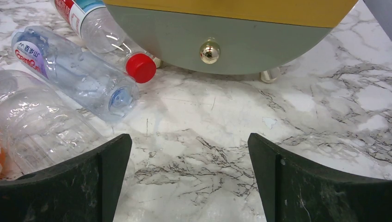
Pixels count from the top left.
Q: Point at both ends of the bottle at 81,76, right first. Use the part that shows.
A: 131,110 and 14,32
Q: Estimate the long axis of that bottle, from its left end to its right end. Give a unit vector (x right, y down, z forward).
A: x=0.84, y=0.53, z=-0.15
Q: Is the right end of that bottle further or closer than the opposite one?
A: closer
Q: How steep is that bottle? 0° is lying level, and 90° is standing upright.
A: 9°
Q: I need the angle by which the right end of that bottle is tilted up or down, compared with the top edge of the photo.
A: down by 34°
